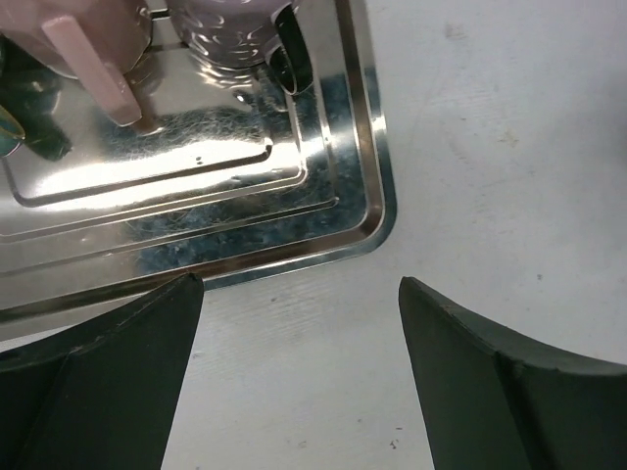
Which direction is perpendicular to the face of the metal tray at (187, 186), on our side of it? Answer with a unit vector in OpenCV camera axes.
(0.18, 0.11, -0.98)

